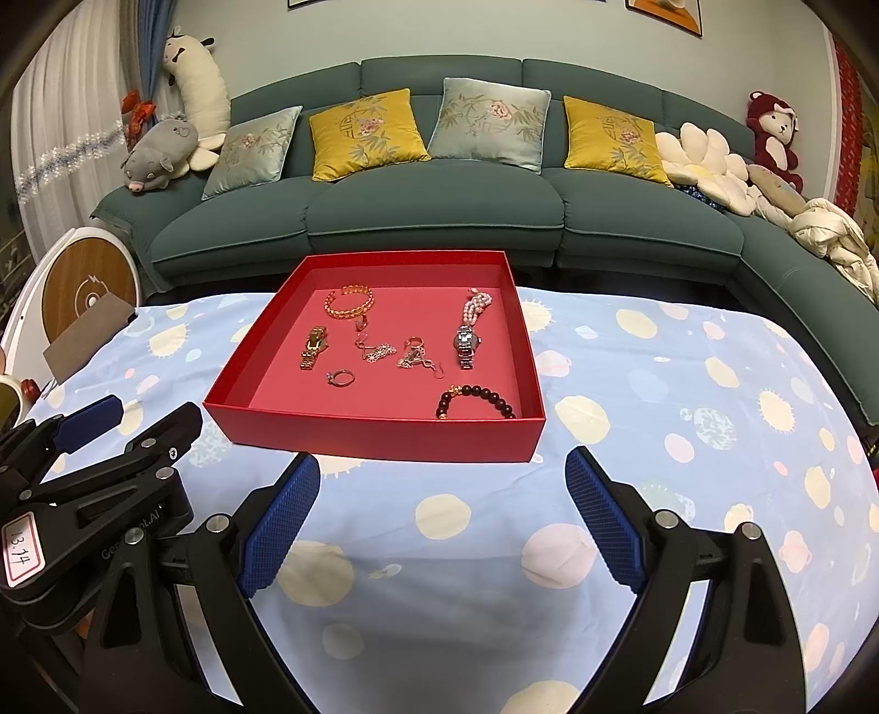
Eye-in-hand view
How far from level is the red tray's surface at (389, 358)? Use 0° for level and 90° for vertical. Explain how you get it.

Normal (right, down, forward): x=-0.02, y=-0.74, z=-0.68
Up: x=-0.03, y=-0.74, z=-0.67
Result: 1 deg.

